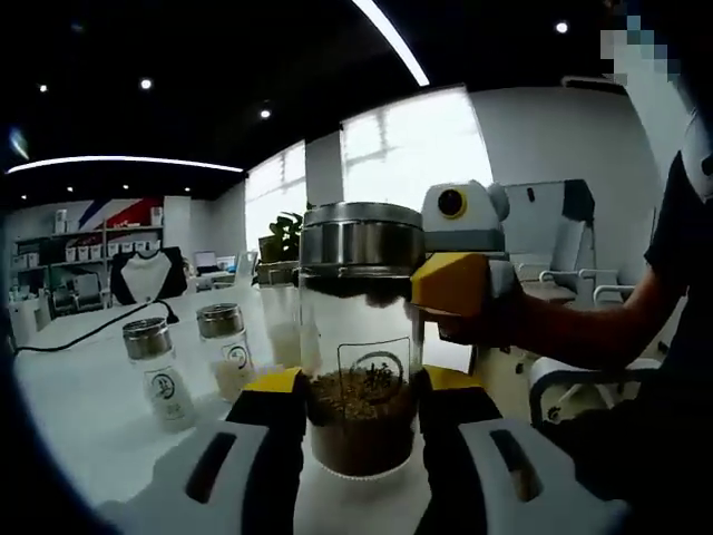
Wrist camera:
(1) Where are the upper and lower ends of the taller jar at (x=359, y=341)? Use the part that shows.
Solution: (x=358, y=203) and (x=361, y=476)
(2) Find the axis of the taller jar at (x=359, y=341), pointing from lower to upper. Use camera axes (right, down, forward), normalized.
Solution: (0.00, -1.00, 0.03)
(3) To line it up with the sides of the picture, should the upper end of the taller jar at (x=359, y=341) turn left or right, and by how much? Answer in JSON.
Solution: {"turn": "right", "degrees": 1}
